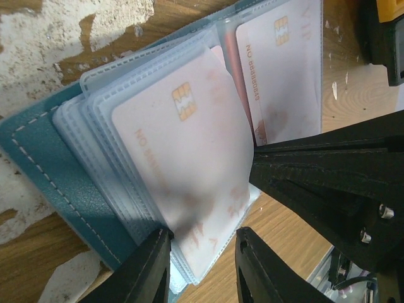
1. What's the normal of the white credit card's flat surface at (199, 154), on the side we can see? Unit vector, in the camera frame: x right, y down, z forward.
x=0.74, y=0.19, z=-0.64
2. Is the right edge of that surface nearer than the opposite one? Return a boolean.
false
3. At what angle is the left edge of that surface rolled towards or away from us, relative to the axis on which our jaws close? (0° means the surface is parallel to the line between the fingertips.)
48 degrees towards us
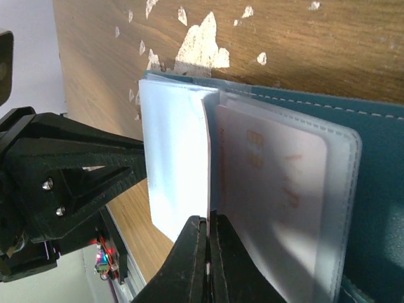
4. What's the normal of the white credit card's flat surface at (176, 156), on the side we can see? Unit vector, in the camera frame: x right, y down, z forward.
x=-0.79, y=0.23, z=-0.57
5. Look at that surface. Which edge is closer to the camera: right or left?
the right edge
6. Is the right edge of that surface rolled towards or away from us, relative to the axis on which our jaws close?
towards us
